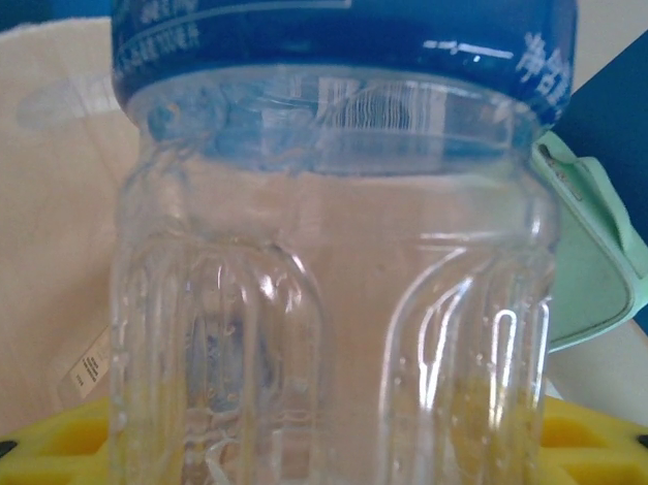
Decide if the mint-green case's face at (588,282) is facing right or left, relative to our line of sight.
left
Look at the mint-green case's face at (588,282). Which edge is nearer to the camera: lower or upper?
the upper edge
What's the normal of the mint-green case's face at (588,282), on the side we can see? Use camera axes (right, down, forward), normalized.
(-0.79, 0.23, -0.56)
